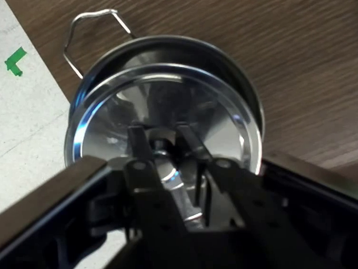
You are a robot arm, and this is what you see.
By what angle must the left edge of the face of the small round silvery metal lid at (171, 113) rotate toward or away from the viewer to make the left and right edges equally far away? turn it 3 deg away from the viewer
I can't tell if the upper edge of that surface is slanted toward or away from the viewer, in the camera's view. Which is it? toward the viewer
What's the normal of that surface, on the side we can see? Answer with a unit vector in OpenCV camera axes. (0.06, 0.41, -0.91)
